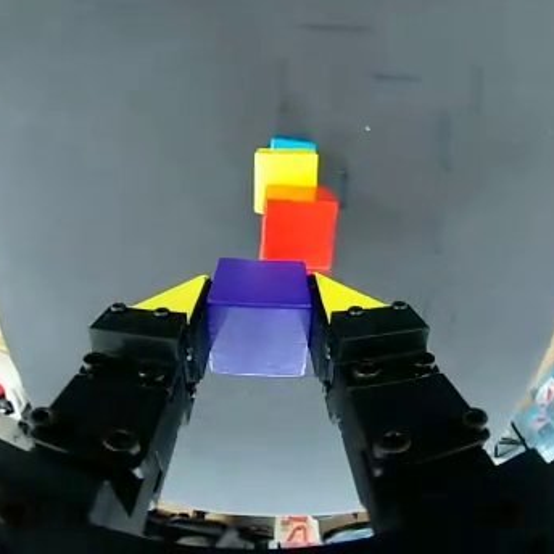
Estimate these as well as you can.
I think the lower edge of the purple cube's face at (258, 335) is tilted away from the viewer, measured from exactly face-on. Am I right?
Yes
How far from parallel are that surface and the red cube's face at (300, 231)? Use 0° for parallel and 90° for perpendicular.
6 degrees
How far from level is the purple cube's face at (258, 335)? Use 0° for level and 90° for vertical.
7 degrees
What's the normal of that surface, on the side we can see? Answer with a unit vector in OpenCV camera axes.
[-0.04, 0.53, -0.84]
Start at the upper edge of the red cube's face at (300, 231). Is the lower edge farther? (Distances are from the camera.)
Yes
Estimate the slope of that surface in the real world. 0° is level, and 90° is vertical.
2 degrees
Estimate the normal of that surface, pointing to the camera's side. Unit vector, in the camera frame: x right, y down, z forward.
[-0.05, 0.44, -0.90]
